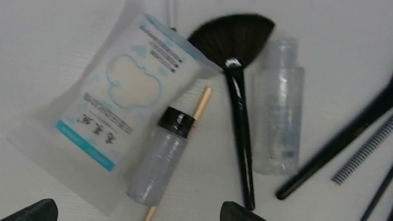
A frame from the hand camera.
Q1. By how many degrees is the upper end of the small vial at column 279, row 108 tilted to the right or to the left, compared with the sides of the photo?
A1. 3° right.

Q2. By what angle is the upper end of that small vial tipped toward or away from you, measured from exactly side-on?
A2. 4° away.

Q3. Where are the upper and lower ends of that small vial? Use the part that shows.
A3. column 283, row 37 and column 275, row 174

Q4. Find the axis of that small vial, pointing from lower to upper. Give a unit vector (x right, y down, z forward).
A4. [0.01, -1.00, 0.07]

